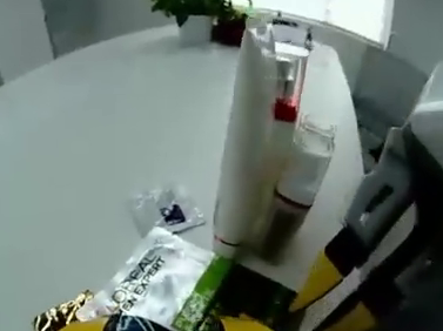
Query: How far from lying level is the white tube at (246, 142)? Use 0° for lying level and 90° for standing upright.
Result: 88°
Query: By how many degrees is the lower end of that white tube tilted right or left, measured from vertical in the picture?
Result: Left by 8°
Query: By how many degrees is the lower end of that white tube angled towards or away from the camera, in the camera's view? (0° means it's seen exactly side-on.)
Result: Away from the camera by 44°
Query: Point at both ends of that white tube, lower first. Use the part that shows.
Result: (224, 256) and (256, 28)
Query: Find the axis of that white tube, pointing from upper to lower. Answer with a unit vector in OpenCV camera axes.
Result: [-0.08, 0.76, 0.64]
